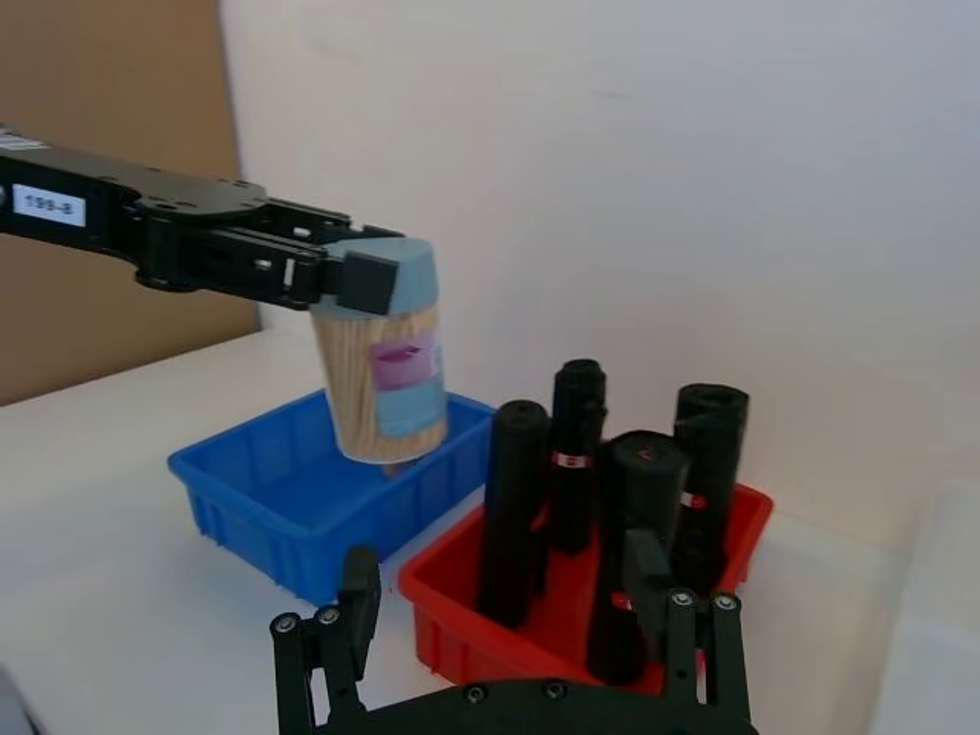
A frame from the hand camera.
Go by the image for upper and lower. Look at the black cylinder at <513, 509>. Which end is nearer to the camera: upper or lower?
upper
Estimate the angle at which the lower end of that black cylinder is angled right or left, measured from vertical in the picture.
left by 4 degrees
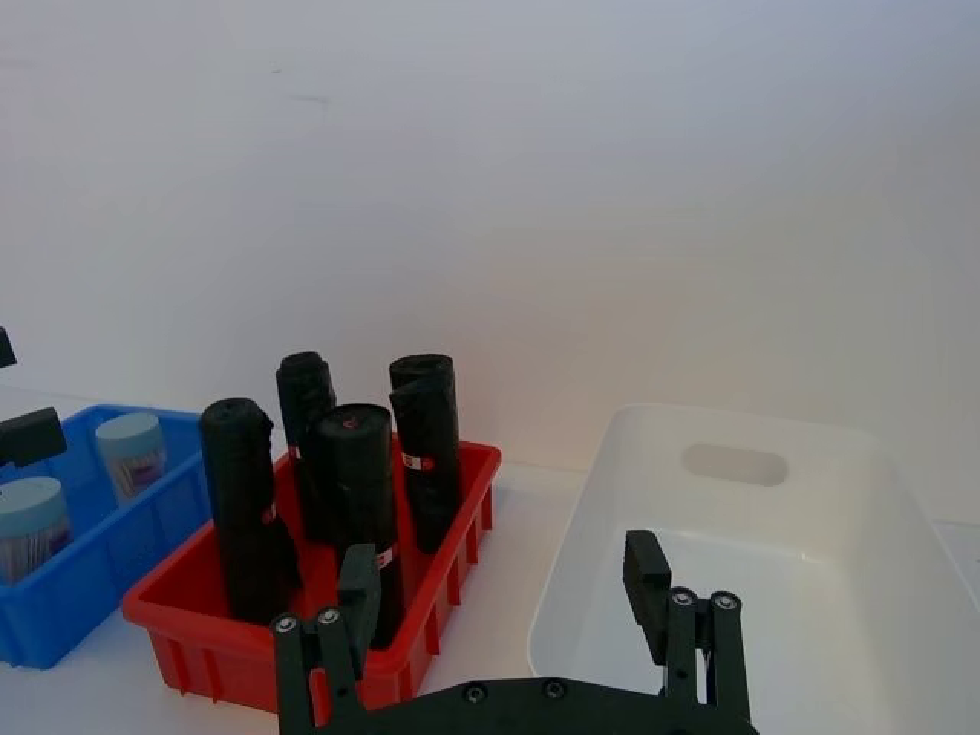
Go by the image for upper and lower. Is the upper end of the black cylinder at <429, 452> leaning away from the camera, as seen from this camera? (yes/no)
no
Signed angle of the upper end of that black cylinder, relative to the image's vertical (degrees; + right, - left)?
-5
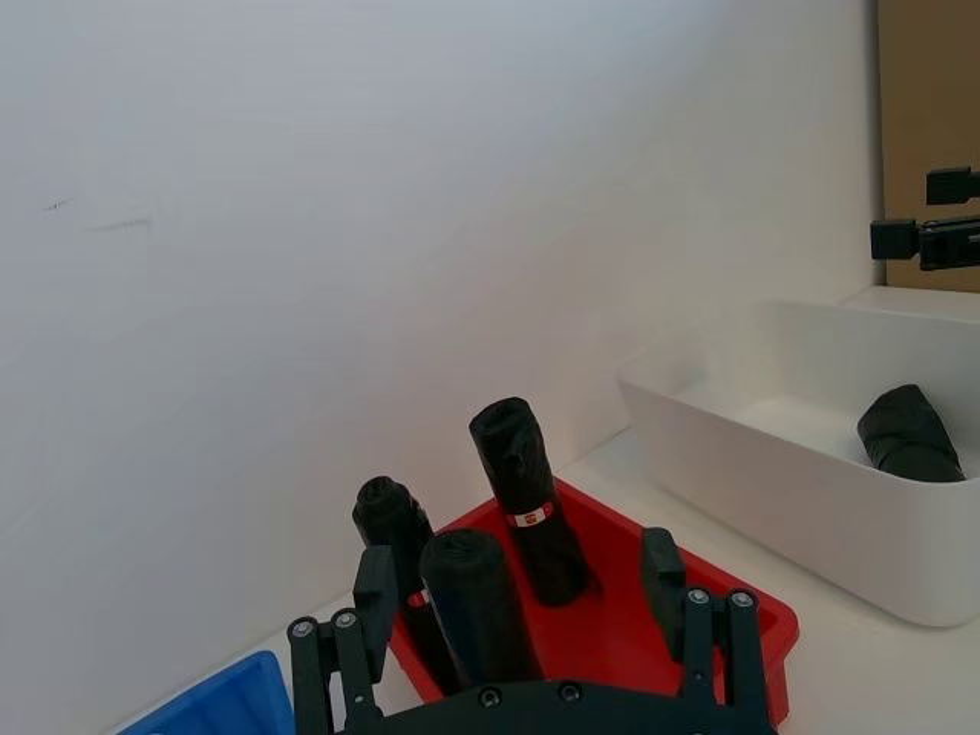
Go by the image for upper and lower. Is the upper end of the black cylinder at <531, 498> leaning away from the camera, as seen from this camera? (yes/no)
no
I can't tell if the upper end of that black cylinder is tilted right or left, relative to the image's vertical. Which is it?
left
